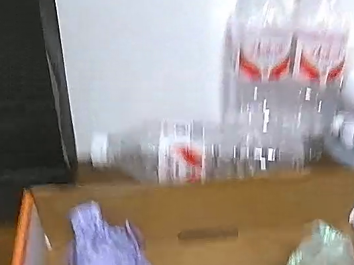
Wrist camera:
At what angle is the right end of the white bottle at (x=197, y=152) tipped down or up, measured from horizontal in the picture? 1 degree up
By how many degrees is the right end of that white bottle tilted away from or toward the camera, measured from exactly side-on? 4 degrees toward
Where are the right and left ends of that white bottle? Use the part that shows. (x=303, y=151) and (x=91, y=156)
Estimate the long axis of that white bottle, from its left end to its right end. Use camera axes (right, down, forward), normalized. (0.99, -0.04, -0.11)
